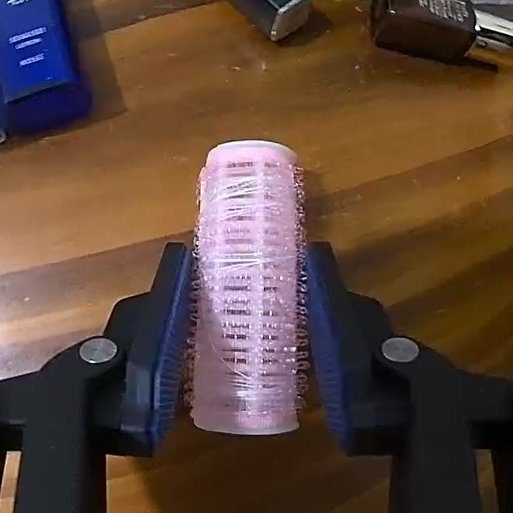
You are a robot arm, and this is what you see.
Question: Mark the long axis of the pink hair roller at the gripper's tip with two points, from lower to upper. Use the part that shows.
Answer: [250, 434] and [249, 141]

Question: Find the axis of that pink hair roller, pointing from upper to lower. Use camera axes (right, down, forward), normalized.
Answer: [0.01, 0.99, -0.17]

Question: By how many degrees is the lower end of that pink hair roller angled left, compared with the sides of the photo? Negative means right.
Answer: 0

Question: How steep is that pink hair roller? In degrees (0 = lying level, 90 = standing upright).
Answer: 1 deg.

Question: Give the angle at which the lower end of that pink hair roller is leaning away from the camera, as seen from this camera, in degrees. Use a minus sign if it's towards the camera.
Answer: -6

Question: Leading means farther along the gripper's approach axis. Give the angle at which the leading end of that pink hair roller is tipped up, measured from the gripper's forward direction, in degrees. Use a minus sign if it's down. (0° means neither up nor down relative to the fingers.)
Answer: 51

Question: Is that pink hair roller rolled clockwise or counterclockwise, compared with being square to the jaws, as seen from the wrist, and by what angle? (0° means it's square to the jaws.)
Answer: 0 deg.

